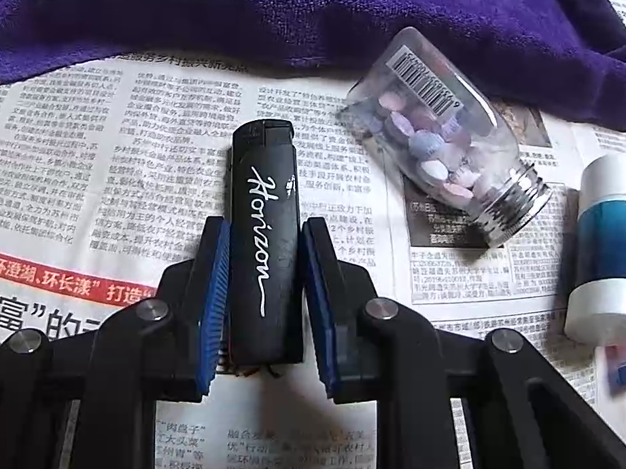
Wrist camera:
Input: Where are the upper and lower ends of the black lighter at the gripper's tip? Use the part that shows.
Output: x=263, y=119 and x=267, y=367
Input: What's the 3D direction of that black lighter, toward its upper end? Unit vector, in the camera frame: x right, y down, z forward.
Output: (-0.06, -0.97, 0.25)
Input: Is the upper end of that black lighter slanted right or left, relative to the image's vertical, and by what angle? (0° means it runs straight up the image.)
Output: 1 degree left
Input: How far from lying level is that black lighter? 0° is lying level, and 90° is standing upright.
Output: 5 degrees
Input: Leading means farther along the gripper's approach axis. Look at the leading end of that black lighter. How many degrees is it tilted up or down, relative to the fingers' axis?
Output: 45 degrees up
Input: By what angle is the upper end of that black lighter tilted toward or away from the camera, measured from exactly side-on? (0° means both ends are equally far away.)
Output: 15 degrees away from the camera
